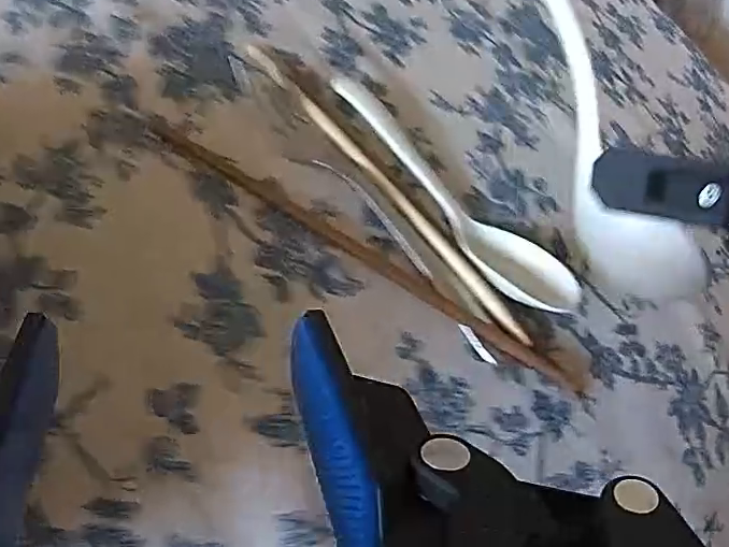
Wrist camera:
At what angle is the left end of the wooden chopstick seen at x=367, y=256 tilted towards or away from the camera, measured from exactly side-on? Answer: 2° away from the camera
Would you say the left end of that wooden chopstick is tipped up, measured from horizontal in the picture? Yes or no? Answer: yes
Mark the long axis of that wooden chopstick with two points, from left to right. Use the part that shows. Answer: x=147, y=120 and x=583, y=392
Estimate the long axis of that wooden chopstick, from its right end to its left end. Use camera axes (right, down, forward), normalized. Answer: (-0.85, -0.53, 0.02)
